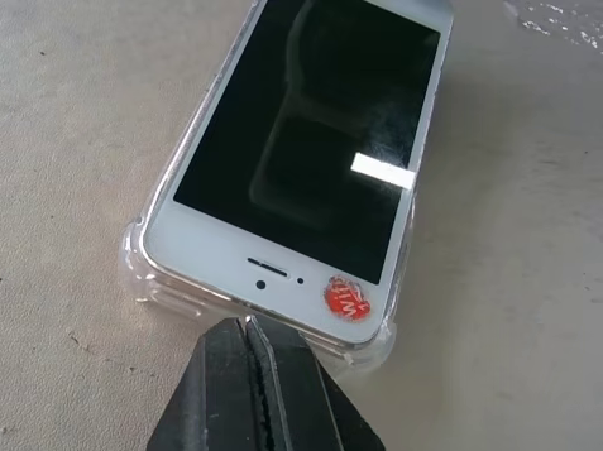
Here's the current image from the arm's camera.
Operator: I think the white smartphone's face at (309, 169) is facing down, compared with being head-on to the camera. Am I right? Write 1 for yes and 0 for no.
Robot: 0
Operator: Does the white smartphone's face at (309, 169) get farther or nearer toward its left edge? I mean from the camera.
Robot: Nearer.
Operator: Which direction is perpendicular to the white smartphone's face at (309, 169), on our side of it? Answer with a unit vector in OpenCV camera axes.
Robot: x=0.30, y=-0.49, z=-0.82
